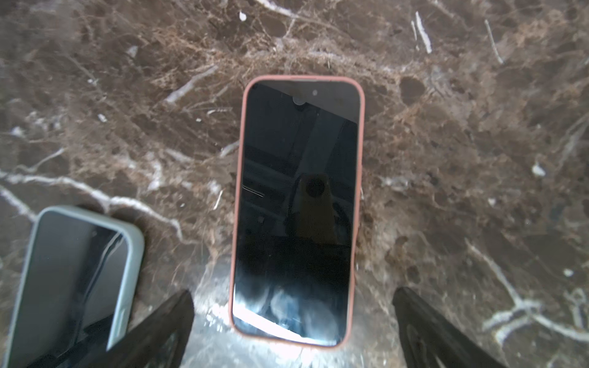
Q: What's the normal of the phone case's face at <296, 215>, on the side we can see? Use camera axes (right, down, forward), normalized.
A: [-0.07, -0.03, -1.00]
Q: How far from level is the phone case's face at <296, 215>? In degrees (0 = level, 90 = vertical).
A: 1 degree
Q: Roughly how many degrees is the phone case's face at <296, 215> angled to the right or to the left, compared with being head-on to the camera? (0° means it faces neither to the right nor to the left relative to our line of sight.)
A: to the left by 4 degrees
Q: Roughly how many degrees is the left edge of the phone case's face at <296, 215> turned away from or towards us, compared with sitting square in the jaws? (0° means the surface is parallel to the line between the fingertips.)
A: away from us by 4 degrees
